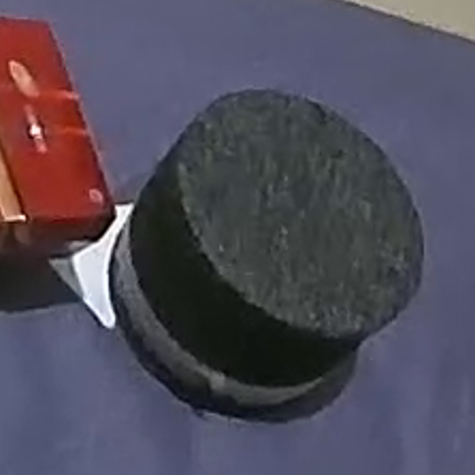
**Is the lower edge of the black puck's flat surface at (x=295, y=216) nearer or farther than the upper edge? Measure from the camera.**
Nearer.

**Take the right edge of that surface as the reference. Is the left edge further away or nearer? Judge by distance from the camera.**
Nearer.

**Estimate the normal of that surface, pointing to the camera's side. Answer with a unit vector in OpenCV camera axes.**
[0.43, -0.43, -0.79]

